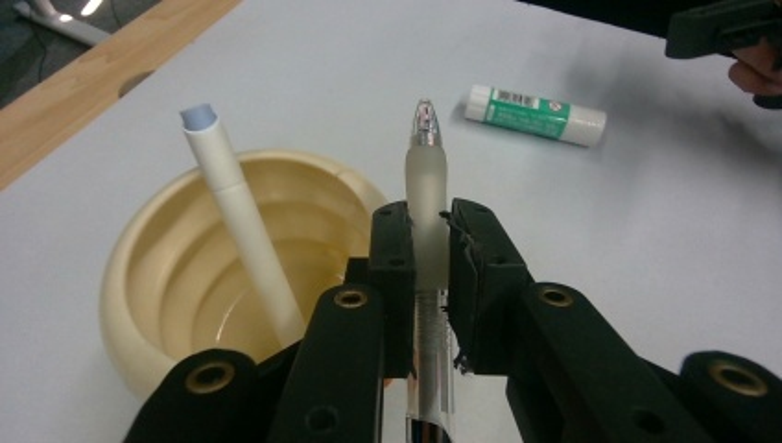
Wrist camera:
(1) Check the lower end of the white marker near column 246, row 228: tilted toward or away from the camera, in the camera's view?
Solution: Away
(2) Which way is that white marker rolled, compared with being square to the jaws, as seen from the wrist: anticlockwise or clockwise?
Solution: Anticlockwise
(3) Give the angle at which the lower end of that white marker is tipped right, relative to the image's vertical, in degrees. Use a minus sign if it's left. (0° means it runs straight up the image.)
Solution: 23
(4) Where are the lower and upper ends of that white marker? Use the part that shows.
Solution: column 295, row 342 and column 195, row 106
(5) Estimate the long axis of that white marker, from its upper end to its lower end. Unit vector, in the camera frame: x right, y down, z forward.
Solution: (0.25, 0.90, 0.37)
